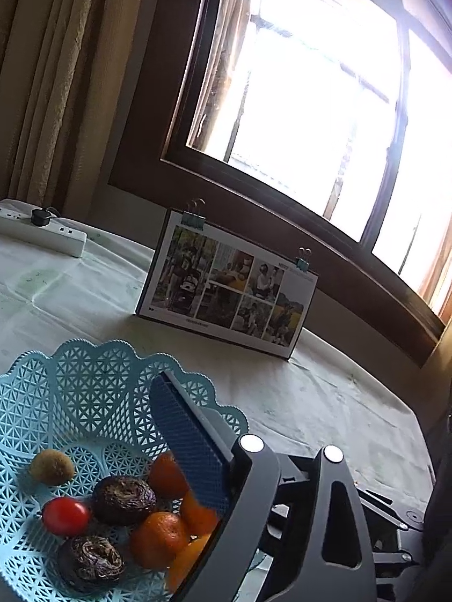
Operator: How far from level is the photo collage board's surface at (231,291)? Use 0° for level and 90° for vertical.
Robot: 72 degrees
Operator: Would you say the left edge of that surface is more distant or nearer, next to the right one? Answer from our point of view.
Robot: nearer
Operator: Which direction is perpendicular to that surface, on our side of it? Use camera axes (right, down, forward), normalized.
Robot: [0.48, 0.25, -0.84]
